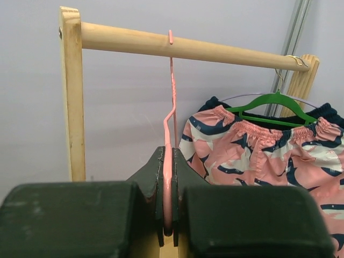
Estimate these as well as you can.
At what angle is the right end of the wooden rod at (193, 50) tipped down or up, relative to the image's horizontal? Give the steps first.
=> Ends: right (310, 66); left (81, 35)
Result: Down by 8 deg.
